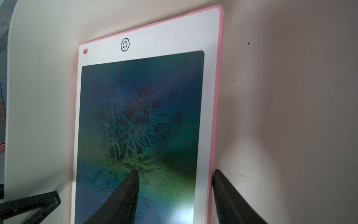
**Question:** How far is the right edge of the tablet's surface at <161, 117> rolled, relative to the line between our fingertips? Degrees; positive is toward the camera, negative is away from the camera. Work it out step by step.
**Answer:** Normal (right, down, forward): (-0.36, 0.13, -0.92)
Line between the fingertips: (1.00, 0.01, 0.02)
Result: 22

